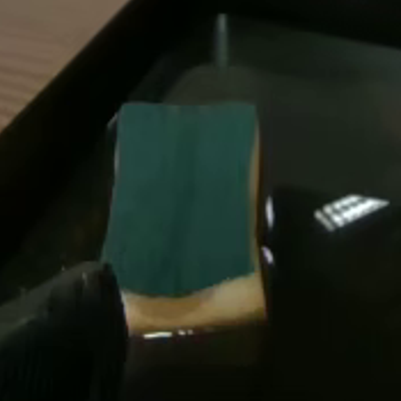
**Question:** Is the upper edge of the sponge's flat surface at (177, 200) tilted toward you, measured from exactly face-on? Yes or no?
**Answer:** no

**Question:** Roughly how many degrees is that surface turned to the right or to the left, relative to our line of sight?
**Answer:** 2° to the left

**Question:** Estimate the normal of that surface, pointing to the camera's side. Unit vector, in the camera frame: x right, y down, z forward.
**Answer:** (0.00, -0.64, -0.77)

